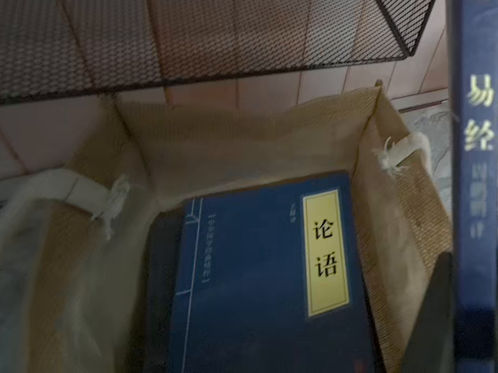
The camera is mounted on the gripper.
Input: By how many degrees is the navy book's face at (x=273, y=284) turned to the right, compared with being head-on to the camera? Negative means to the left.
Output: -4
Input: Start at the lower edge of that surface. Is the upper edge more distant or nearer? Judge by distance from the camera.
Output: More distant.
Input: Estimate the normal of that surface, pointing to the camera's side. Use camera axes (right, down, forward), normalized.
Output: (-0.12, -0.39, -0.91)
